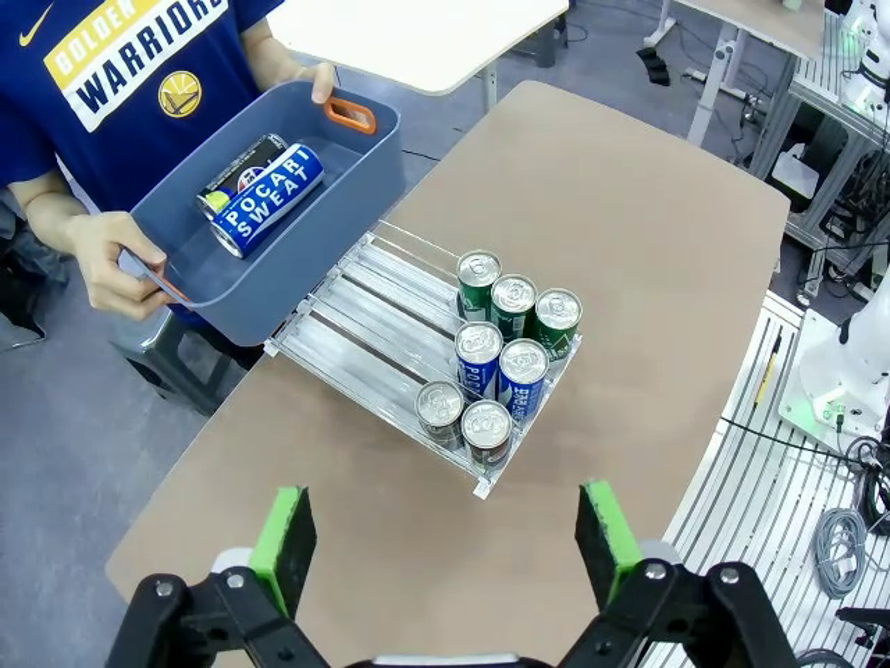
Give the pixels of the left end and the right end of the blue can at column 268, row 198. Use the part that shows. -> column 222, row 244 and column 316, row 153
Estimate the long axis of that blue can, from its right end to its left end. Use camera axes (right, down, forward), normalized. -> (-0.60, 0.74, -0.31)
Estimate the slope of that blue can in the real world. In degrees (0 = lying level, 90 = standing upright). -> 1°.
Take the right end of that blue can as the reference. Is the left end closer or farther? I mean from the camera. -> Closer.
